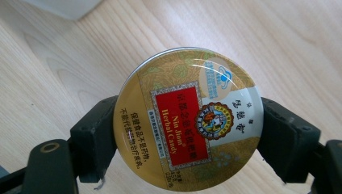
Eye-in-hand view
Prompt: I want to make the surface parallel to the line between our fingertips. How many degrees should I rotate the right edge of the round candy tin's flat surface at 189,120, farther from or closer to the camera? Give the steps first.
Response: Normal (right, down, forward): (0.05, 0.23, -0.97)
Line between the fingertips: (1.00, 0.01, 0.01)
Result: Turn it 3 deg closer to the camera.

